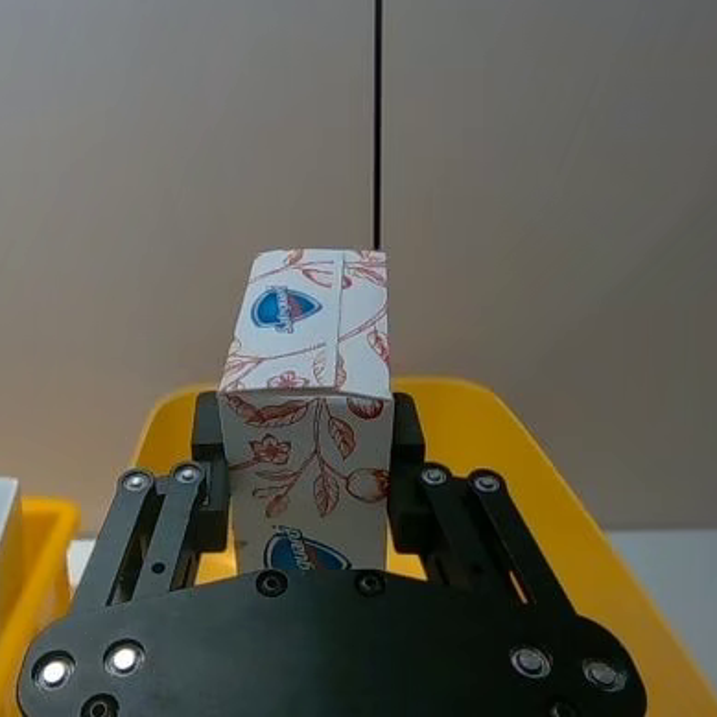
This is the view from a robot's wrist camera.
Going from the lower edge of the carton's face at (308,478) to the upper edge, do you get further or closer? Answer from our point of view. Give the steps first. Normal (right, down, forward): (0.01, 0.66, -0.75)
Result: Closer
